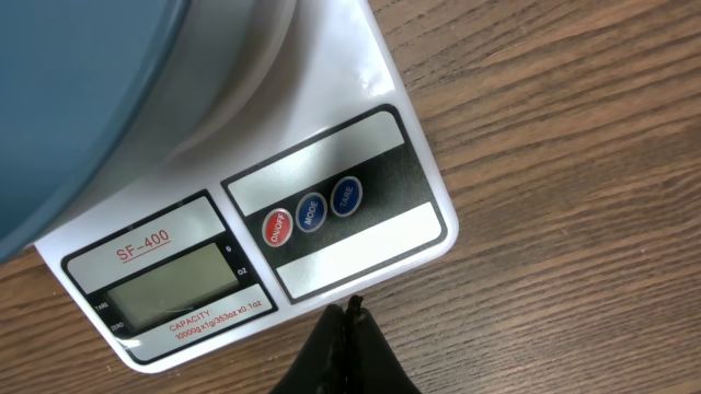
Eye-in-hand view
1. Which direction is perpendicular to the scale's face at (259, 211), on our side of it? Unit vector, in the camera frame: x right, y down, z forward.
x=0.00, y=0.26, z=-0.96
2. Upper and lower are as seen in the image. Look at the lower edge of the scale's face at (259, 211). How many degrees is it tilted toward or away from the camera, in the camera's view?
away from the camera by 18°
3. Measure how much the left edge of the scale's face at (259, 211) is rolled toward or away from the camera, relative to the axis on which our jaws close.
0°
